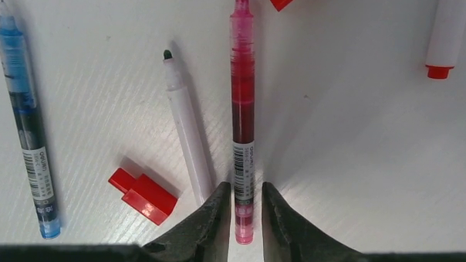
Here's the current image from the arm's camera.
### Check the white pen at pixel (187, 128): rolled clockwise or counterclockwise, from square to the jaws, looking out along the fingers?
Counterclockwise

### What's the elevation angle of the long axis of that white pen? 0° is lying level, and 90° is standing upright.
1 deg

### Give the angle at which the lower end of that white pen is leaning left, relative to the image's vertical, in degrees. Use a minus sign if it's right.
-15

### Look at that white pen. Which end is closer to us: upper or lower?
Upper

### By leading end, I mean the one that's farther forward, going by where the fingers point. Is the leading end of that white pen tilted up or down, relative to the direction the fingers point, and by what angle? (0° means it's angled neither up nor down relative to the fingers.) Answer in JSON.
{"direction": "up", "degrees": 64}

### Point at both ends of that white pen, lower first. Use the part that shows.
(207, 203) and (166, 49)

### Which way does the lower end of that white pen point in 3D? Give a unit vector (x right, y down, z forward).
(0.18, 0.92, 0.35)

